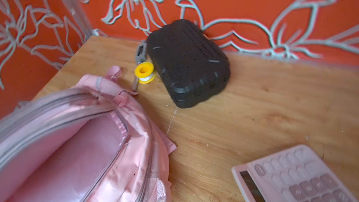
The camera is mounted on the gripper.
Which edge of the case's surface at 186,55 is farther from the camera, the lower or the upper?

the upper edge

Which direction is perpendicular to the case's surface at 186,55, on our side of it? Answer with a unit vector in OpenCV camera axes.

[-0.14, -0.61, -0.78]

